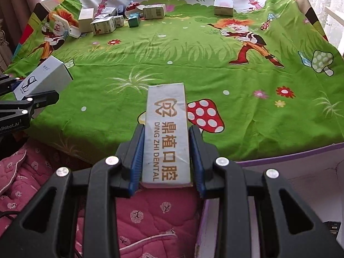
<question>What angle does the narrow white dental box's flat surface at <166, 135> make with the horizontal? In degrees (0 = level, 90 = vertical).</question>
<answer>5°.</answer>
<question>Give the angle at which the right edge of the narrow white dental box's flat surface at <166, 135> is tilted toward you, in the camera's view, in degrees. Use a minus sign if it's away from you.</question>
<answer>6</answer>
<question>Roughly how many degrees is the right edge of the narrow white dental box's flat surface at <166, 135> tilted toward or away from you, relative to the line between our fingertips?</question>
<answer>Toward me by 5°.</answer>
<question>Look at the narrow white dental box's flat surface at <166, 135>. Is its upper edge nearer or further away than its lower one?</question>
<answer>Further away.</answer>
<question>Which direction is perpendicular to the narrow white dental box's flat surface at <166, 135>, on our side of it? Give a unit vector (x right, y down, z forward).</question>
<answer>x=-0.07, y=-0.48, z=-0.88</answer>
